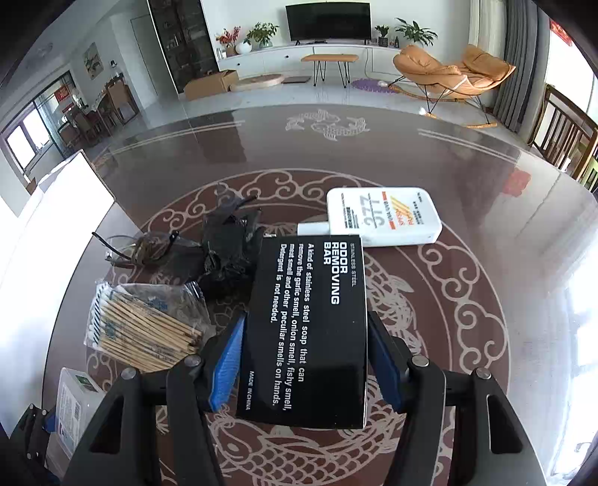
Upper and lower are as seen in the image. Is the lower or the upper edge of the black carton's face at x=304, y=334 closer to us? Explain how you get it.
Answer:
Normal (right, down, forward): x=-0.12, y=-0.58, z=-0.81
Result: The lower edge.
